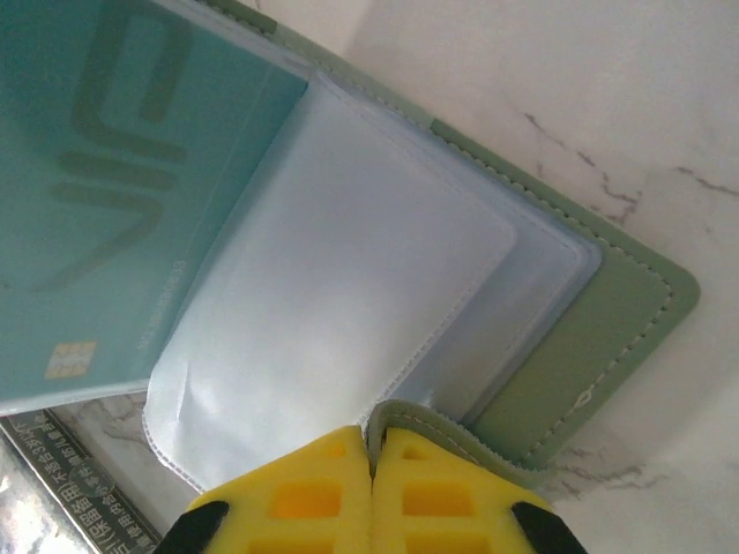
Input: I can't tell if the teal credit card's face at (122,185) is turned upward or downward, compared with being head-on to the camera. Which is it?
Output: Down.
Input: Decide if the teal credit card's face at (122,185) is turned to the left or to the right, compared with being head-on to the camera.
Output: Right.
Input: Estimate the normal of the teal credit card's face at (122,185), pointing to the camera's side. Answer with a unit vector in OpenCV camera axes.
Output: [0.72, 0.62, -0.30]
